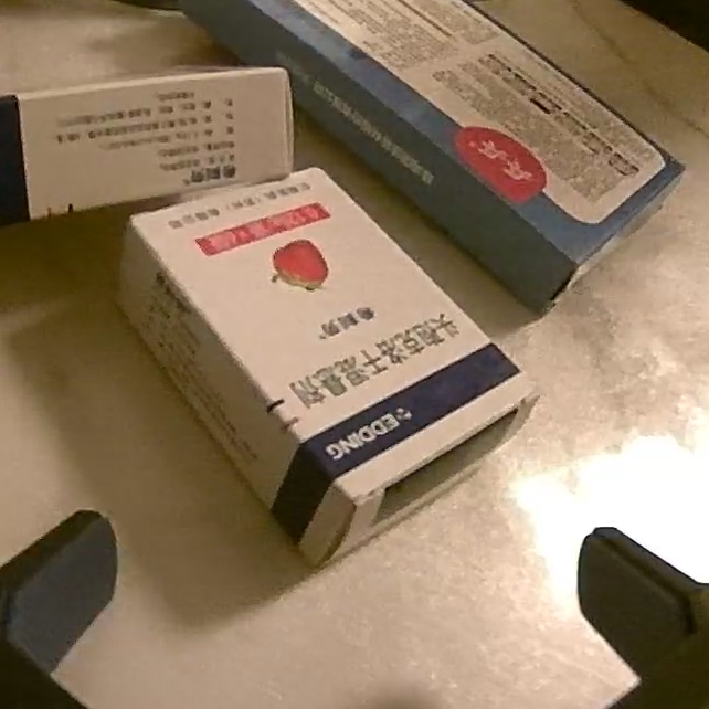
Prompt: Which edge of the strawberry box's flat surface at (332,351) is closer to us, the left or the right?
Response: Left.

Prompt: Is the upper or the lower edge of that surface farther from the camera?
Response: Upper.

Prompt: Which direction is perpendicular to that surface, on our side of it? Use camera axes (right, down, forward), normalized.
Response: (0.31, -0.61, -0.73)

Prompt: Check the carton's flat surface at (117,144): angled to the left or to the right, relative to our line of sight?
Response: Right.

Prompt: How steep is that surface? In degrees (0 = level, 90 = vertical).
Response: 59°.

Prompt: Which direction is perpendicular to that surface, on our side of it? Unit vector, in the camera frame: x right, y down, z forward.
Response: (0.58, 0.32, -0.75)

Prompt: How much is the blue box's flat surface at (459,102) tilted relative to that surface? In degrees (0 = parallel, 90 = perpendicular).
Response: 56°.

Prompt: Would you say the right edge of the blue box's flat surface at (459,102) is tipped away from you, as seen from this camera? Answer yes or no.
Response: Yes.

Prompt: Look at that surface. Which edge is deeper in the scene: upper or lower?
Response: Upper.

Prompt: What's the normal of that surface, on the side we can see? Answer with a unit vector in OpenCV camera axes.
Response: (0.34, -0.59, -0.73)

